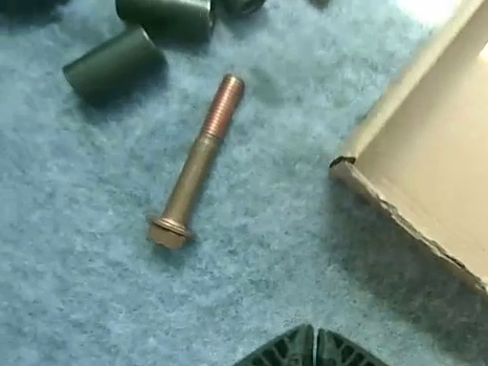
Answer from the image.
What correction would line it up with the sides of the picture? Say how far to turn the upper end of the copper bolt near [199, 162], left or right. turn it 24° left
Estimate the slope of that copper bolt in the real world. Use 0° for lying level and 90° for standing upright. 5°
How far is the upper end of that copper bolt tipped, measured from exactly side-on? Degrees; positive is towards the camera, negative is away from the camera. -6
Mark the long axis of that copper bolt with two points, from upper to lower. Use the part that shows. [237, 76] and [162, 245]
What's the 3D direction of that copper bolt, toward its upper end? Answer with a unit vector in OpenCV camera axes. [0.40, -0.91, 0.11]
